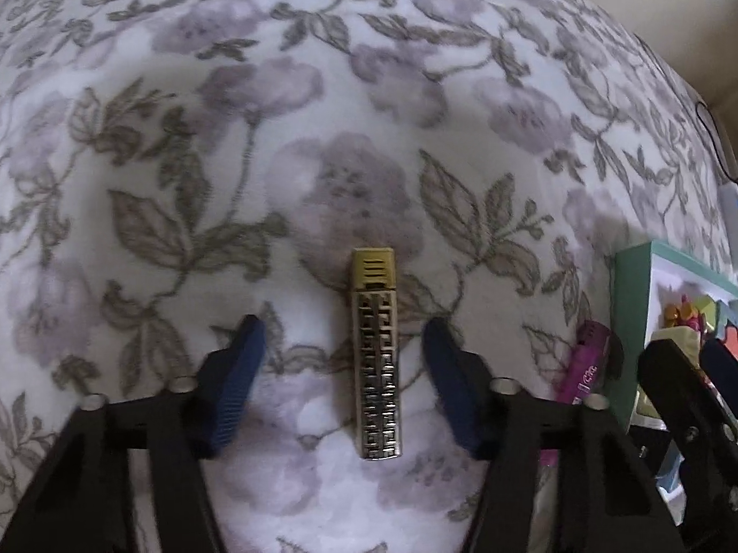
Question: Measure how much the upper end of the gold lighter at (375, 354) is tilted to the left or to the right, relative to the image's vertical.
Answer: to the left by 2 degrees

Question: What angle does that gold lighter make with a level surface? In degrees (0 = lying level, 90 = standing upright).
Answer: 0 degrees

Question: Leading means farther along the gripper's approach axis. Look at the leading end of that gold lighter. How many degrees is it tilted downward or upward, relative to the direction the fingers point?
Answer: upward by 60 degrees

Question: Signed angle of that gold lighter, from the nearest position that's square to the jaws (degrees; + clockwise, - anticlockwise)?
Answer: -2

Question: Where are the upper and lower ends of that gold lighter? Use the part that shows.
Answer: (370, 247) and (377, 460)

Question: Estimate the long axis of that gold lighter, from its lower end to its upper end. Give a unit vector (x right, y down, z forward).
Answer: x=-0.05, y=-0.99, z=0.13

